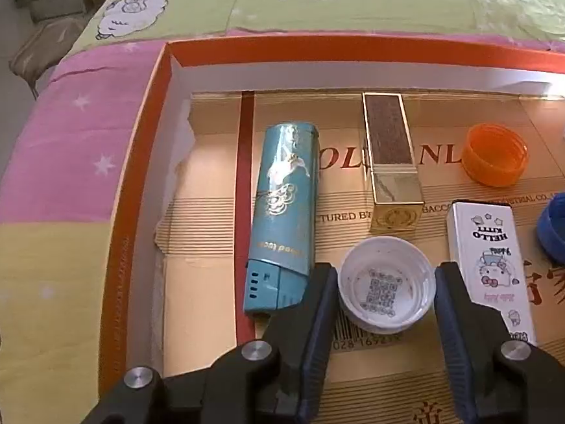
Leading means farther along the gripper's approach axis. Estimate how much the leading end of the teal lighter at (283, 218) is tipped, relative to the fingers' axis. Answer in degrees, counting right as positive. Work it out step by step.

Ends: upper (294, 120); lower (277, 316)
Axis, lower to upper (right, down, forward): [0.08, -0.80, 0.59]
Fingers: [0.24, -0.36, 0.90]
Result: -6

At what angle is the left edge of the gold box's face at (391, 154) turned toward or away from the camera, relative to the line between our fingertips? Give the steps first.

Normal (right, down, forward): [-0.07, -0.57, -0.82]
Line between the fingertips: [0.97, 0.02, -0.25]
Result: Toward by 7 deg

